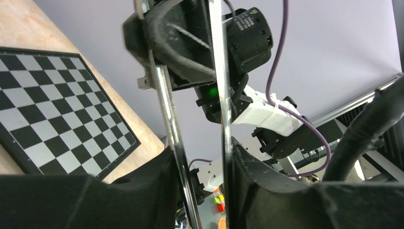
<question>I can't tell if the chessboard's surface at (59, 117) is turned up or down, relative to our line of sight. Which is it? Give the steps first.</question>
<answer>Normal (right, down, forward): x=0.84, y=-0.49, z=-0.21
Result: Up.</answer>
